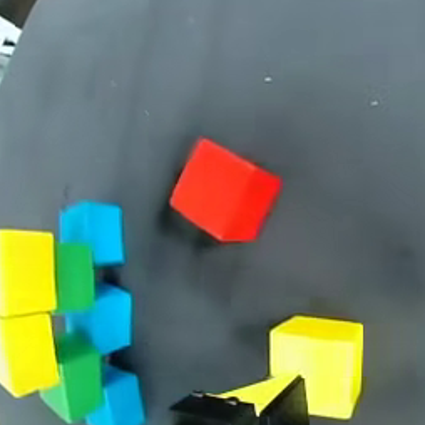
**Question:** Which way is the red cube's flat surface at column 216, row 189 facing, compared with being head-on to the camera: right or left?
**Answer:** left

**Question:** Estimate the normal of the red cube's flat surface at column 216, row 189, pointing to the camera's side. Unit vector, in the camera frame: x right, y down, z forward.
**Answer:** (-0.52, -0.11, -0.84)

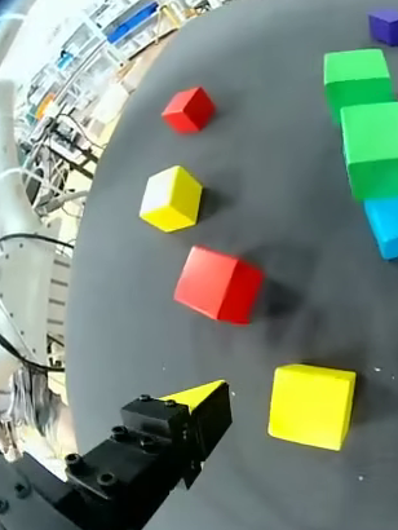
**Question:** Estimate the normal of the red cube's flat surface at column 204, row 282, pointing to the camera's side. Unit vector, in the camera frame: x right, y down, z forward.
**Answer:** (-0.59, -0.26, -0.76)

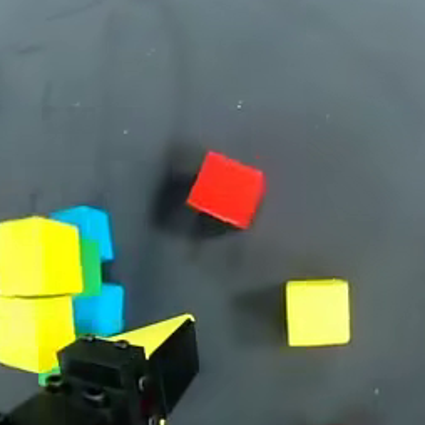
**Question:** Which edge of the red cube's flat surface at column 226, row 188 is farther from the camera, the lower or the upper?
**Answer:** upper

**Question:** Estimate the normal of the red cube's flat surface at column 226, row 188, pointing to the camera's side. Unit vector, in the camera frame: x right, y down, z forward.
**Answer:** (-0.20, -0.15, -0.97)

